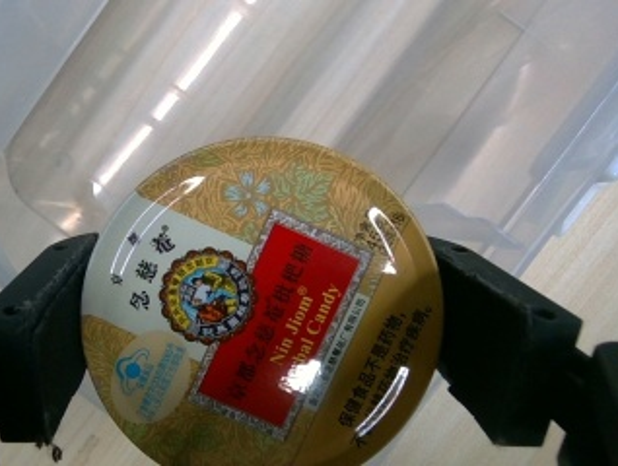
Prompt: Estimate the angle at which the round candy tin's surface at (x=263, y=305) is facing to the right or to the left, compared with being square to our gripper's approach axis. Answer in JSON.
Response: {"direction": "left", "degrees": 2}

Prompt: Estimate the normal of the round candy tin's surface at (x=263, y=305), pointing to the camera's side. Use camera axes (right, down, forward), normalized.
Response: (0.19, 0.05, -0.98)

